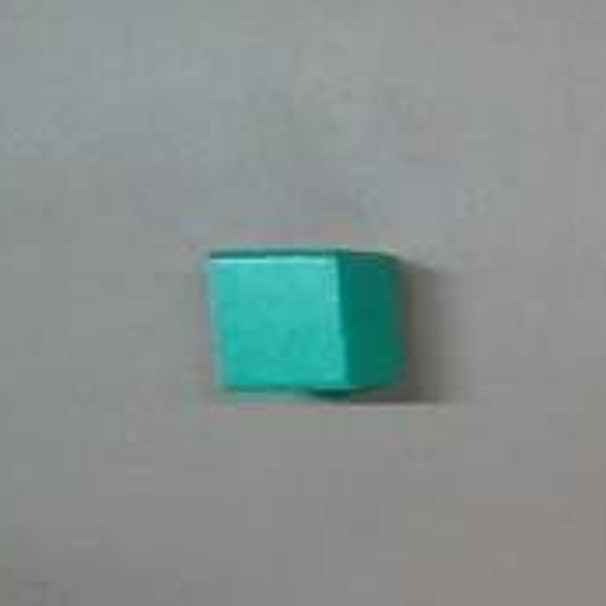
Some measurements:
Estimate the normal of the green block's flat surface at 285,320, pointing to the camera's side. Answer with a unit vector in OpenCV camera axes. x=-0.41, y=0.01, z=-0.91
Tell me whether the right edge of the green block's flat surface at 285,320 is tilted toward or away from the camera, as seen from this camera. toward the camera
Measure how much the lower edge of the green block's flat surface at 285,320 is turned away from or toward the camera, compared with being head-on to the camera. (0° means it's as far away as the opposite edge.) 1 degree away from the camera
